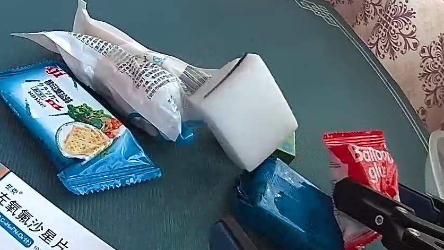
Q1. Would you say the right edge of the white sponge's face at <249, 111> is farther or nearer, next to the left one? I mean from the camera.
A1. farther

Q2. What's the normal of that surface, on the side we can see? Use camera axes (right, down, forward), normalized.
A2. (0.40, 0.13, -0.91)

